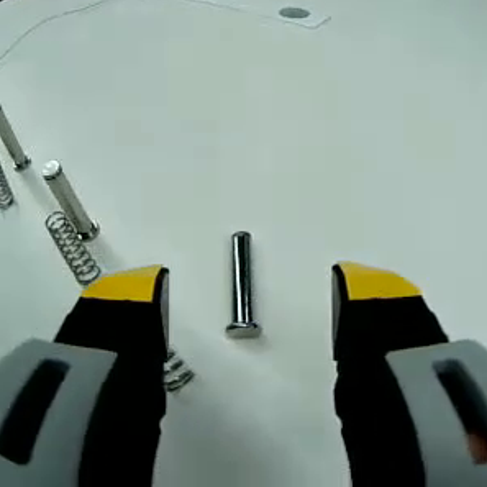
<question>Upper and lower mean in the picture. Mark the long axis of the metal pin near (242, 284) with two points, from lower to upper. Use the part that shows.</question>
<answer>(243, 337) and (240, 232)</answer>
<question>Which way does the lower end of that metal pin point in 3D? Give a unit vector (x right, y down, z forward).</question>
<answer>(0.03, 0.80, -0.60)</answer>
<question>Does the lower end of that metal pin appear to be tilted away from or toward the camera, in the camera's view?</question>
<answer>toward the camera</answer>
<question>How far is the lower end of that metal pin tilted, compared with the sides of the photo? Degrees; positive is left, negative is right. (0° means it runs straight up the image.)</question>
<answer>-2</answer>
